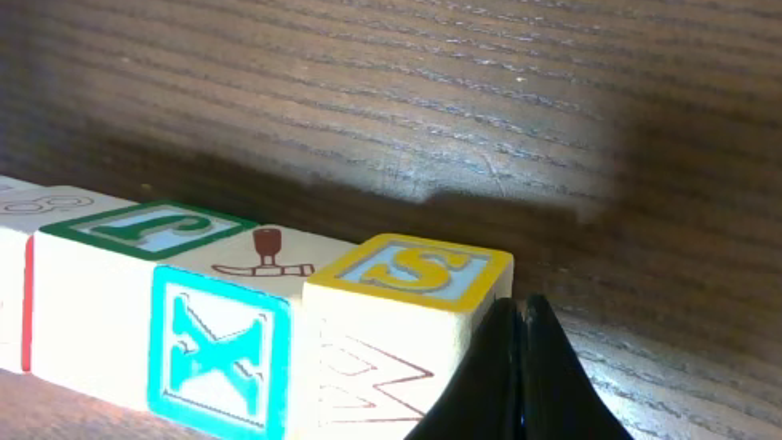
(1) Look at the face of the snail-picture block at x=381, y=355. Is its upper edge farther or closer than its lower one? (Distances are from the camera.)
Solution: Closer.
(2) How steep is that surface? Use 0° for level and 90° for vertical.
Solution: 1°.
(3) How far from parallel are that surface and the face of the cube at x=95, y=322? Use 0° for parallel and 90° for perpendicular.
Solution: 2°.
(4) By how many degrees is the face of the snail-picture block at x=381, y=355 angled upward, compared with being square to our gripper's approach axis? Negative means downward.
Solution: 19
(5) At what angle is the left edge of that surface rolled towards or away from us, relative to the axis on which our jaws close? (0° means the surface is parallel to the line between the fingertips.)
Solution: Away by 13°.
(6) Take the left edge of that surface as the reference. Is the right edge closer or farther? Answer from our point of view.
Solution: Closer.
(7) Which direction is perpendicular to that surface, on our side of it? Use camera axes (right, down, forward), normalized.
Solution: x=-0.43, y=0.21, z=-0.88
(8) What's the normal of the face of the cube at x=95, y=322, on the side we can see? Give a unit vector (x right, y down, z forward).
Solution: x=-0.45, y=0.19, z=-0.87
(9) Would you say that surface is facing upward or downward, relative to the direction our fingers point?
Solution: Up.
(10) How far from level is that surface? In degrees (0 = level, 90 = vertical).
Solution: 1°.
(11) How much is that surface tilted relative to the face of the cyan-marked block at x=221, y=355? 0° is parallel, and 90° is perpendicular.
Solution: 1°.
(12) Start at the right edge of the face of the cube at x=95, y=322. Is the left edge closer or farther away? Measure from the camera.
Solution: Farther away.
